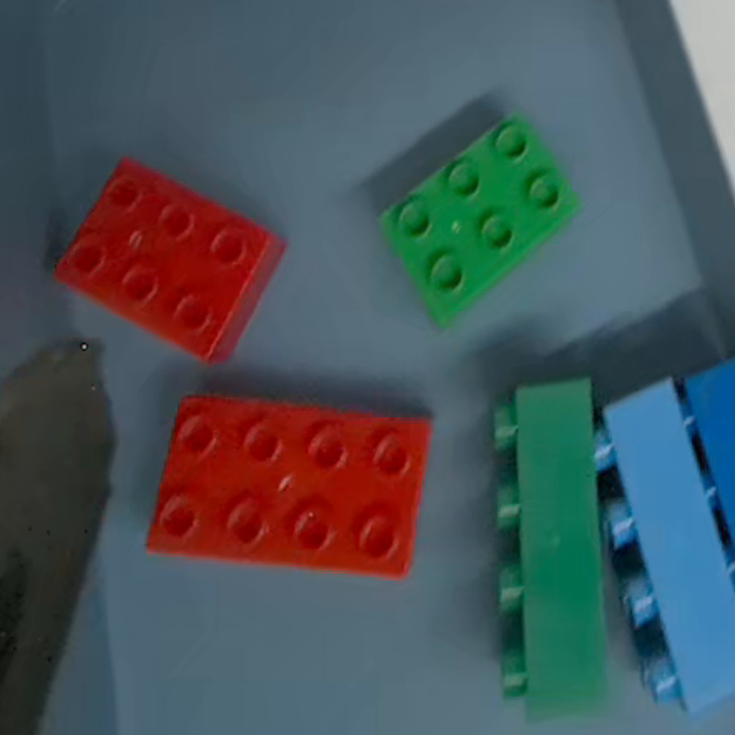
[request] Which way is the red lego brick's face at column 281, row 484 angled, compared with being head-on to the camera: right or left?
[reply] left
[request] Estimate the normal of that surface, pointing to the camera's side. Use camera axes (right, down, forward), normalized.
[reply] (-0.13, -0.02, -0.99)
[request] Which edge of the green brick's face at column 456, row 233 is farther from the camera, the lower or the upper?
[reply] the upper edge
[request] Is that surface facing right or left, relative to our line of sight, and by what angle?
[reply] 0°
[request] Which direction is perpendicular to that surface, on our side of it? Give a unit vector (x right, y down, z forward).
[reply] (-0.05, -0.07, -1.00)
